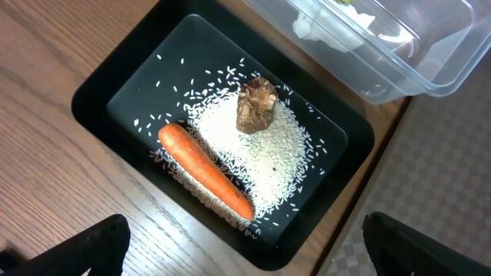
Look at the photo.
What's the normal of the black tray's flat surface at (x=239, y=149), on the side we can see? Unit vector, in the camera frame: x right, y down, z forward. x=0.04, y=-0.09, z=-1.00
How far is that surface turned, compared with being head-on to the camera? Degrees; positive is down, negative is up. -2
